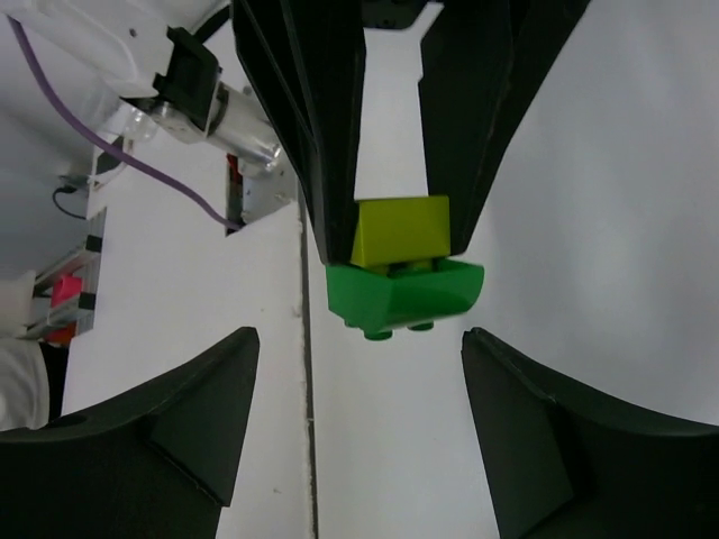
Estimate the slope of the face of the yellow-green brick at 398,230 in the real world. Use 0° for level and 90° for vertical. 67°
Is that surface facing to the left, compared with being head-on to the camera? no
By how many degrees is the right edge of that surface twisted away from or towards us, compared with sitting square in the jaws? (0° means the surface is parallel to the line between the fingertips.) 25° away from us
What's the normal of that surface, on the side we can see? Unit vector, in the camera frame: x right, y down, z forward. (0.42, 0.12, -0.90)
